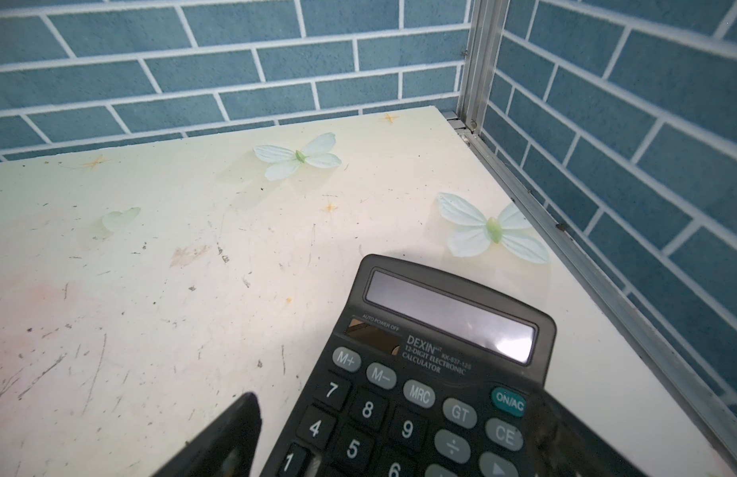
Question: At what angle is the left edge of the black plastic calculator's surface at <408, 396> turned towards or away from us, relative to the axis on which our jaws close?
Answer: 4 deg away

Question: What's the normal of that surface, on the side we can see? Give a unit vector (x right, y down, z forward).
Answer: x=-0.12, y=-0.60, z=-0.79

